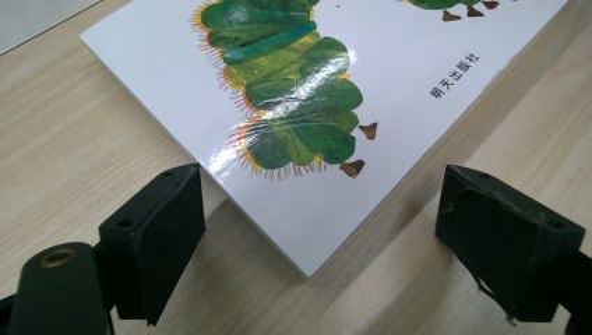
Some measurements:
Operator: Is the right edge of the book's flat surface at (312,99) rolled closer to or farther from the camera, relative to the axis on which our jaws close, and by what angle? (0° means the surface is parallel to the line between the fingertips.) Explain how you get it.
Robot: Normal (right, down, forward): [0.00, -0.38, -0.93]
Line between the fingertips: [1.00, 0.00, 0.00]
Result: 0 degrees
